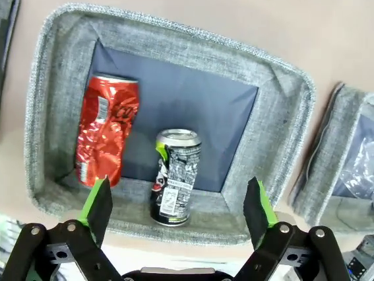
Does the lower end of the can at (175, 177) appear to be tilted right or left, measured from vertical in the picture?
Left.

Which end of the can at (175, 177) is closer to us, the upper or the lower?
The upper end.

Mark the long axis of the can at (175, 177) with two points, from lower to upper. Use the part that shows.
(165, 225) and (184, 129)

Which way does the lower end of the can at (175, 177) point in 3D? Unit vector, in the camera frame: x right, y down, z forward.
(-0.19, 0.95, 0.25)

